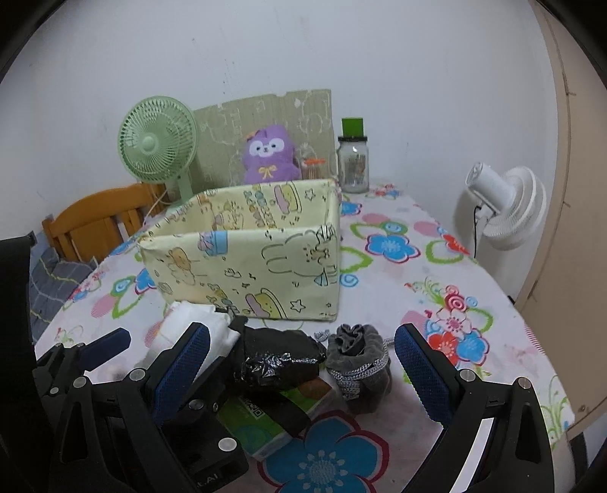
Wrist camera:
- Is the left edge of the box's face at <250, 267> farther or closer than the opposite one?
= farther
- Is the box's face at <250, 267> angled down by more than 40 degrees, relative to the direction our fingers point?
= no
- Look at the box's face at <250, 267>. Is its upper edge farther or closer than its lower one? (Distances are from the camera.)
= closer
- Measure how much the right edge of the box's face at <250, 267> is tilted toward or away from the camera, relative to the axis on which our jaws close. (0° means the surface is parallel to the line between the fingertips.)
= 6 degrees toward
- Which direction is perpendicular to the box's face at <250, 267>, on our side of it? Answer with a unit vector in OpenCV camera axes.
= [-0.10, 0.51, -0.86]
